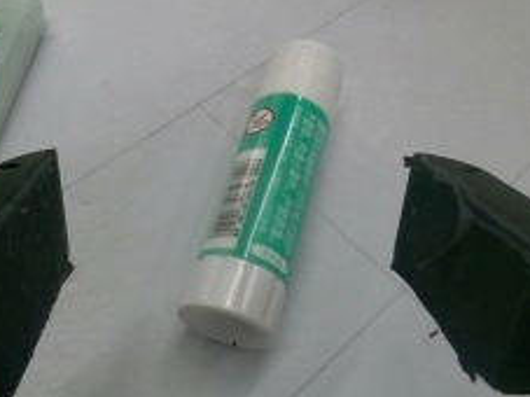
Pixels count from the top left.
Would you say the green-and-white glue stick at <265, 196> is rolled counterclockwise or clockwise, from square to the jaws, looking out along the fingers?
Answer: clockwise
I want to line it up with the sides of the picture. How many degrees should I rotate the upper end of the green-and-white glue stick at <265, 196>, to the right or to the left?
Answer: turn it to the left by 18 deg
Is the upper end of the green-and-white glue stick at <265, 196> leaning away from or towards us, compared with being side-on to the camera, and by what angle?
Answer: away from us by 36 deg
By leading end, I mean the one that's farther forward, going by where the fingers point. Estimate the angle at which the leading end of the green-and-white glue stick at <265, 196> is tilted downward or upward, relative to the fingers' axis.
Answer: upward by 44 deg
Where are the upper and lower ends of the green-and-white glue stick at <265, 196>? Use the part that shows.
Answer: <316, 42> and <218, 341>
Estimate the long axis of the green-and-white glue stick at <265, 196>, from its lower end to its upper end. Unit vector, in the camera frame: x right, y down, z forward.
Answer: [0.26, -0.80, 0.54]
